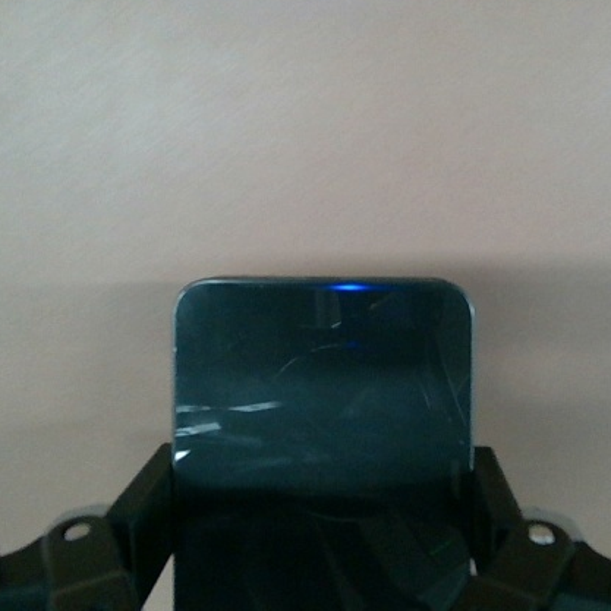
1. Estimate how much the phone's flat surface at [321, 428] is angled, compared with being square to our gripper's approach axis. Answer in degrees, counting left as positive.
-3
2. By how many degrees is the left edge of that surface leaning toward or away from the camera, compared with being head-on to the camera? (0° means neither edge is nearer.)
away by 1 degree
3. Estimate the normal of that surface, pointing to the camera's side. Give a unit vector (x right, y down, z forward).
[-0.05, 0.06, -1.00]
